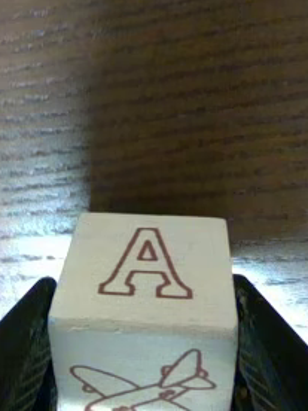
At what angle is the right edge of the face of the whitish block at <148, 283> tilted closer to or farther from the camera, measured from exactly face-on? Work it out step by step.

Normal (right, down, forward): (0.05, -0.78, -0.62)
Result: Farther by 3 degrees

